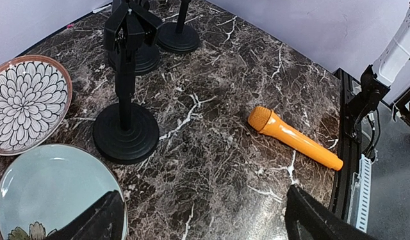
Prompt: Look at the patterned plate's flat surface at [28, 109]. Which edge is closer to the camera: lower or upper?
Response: Lower.

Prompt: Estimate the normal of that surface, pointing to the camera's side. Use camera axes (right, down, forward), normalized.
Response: (0.27, -0.51, -0.82)

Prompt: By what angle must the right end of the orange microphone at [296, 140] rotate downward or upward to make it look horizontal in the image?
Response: Turn it 31° up.

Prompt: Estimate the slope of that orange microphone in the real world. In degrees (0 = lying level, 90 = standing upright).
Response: 6°.

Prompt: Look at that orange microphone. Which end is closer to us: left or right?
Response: Left.

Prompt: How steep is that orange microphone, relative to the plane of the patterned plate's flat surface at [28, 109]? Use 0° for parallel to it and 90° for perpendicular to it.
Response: 5°.

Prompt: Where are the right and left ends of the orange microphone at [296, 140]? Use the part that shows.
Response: [341, 167] and [251, 112]

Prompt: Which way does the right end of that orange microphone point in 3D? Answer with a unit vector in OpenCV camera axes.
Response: (0.86, 0.51, 0.07)

